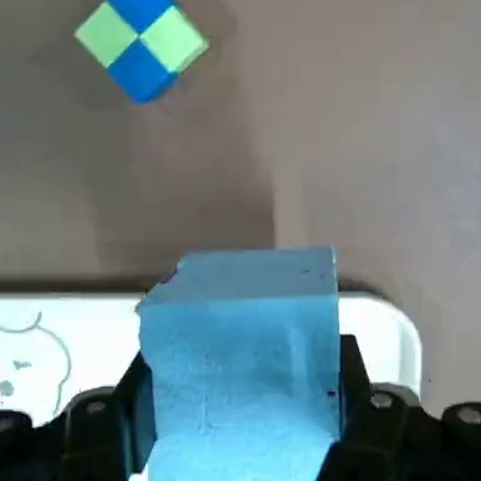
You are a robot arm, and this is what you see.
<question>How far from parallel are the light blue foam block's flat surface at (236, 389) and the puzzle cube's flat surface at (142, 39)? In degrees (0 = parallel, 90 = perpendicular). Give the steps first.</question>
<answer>Normal (right, down, forward): (-0.16, 0.16, -0.97)
Other normal: (-0.08, 0.34, -0.94)
Result: 11°</answer>
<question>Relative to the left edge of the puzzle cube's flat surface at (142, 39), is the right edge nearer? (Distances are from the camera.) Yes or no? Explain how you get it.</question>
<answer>Normal (right, down, forward): (-0.08, 0.34, -0.94)
Result: Yes</answer>
